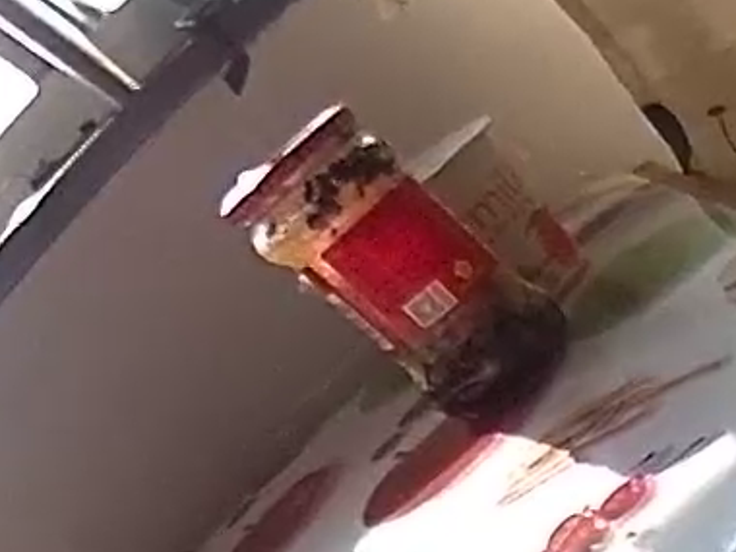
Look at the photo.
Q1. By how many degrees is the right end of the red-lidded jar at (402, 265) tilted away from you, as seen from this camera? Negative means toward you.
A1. 7

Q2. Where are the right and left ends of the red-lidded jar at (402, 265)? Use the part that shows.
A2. (532, 388) and (269, 150)

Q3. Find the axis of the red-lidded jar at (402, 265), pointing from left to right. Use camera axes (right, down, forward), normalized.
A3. (0.71, 0.70, 0.10)

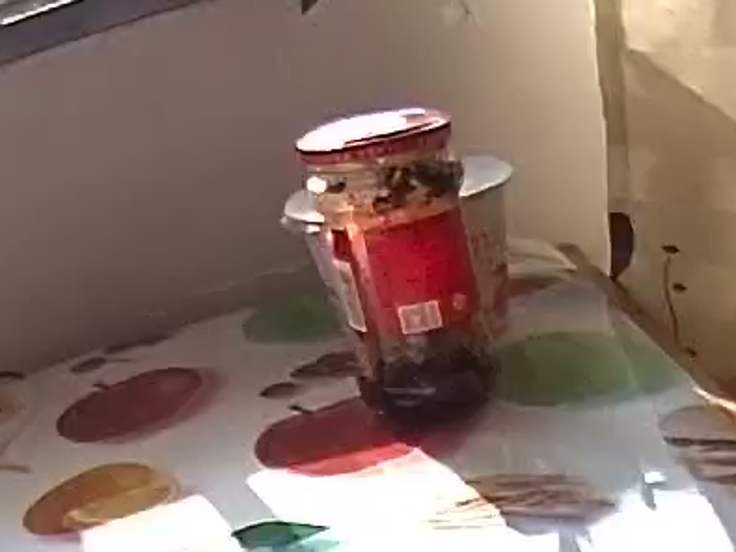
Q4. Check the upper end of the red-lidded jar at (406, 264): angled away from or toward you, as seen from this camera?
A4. toward

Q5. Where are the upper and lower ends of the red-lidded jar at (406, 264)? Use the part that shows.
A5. (363, 113) and (446, 417)

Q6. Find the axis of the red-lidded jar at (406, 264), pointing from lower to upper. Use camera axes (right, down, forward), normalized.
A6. (-0.25, -0.92, -0.29)

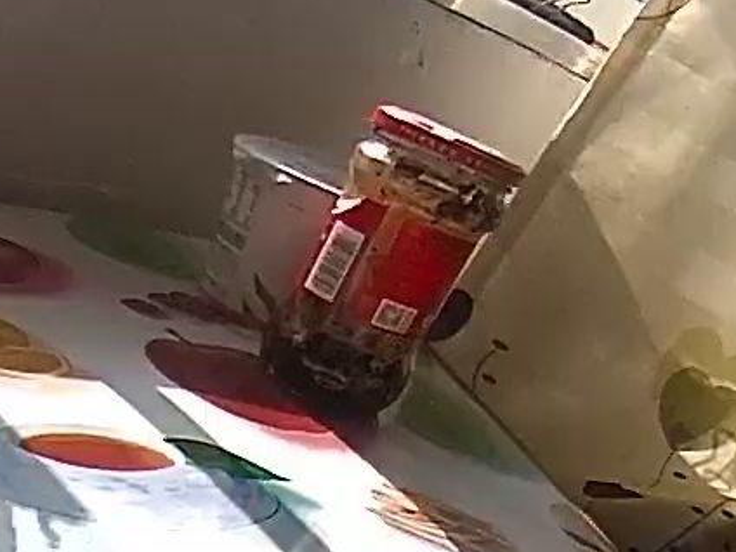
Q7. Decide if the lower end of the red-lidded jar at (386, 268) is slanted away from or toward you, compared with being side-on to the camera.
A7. away

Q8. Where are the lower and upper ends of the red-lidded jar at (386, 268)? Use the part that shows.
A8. (315, 408) and (460, 132)

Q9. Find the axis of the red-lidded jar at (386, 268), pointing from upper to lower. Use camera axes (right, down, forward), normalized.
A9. (-0.41, 0.89, 0.21)

